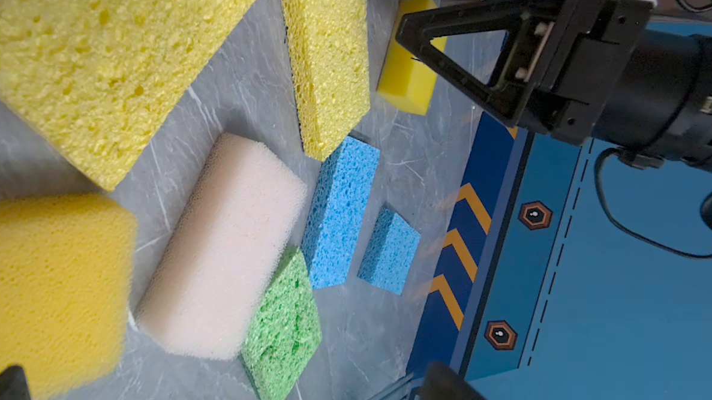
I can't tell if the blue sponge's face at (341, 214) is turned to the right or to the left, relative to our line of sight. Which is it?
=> To the right
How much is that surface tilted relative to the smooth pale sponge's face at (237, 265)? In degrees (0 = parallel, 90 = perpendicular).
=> 2°
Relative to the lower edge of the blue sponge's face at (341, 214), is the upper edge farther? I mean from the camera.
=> No
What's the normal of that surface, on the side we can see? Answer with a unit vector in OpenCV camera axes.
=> x=0.88, y=0.27, z=-0.39
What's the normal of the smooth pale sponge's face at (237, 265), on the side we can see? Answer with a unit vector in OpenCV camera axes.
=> x=0.87, y=0.27, z=-0.42
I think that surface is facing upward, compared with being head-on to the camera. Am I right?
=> No
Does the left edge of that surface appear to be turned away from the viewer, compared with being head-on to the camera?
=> No
